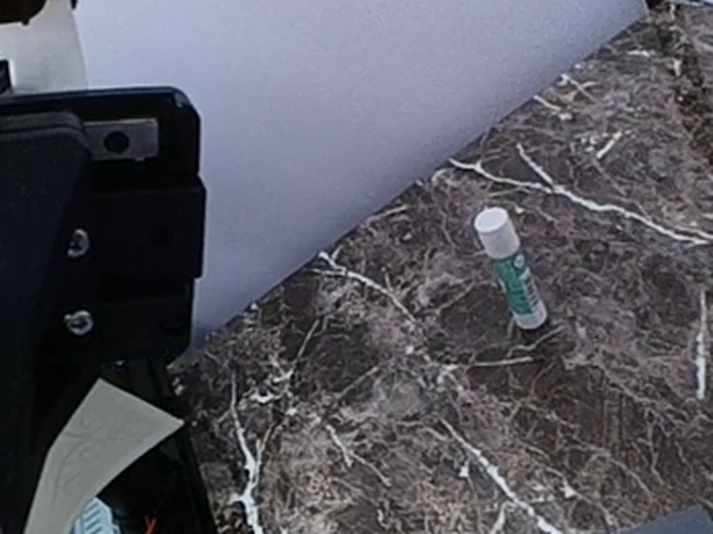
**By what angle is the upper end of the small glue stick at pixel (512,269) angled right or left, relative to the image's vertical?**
Left by 22°.

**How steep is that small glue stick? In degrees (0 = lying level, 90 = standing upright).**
89°.

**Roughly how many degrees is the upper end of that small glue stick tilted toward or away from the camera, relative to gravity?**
0°.

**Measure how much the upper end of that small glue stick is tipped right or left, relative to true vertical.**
Right by 1°.

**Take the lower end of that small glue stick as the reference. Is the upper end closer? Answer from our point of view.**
Yes.

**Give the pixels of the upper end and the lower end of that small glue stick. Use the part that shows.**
(487,209) and (534,329)

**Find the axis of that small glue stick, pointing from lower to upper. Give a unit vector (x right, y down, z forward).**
[-0.43, -0.71, -0.55]

